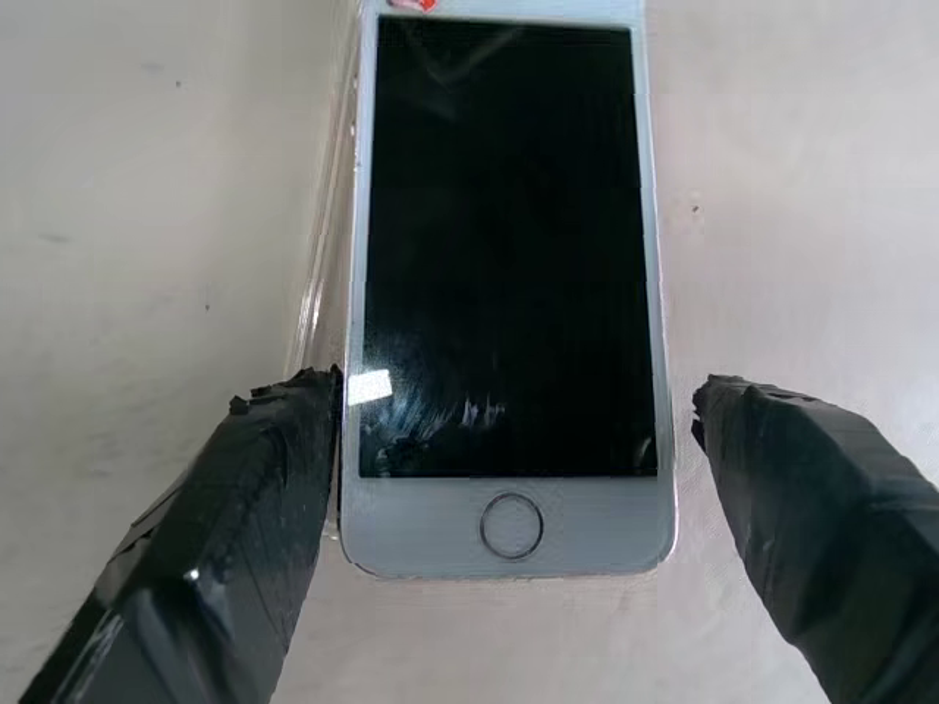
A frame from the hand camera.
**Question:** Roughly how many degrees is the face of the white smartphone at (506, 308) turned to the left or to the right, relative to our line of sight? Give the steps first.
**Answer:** Normal (right, down, forward): (0.10, -0.16, -0.98)
Result: Right by 10°

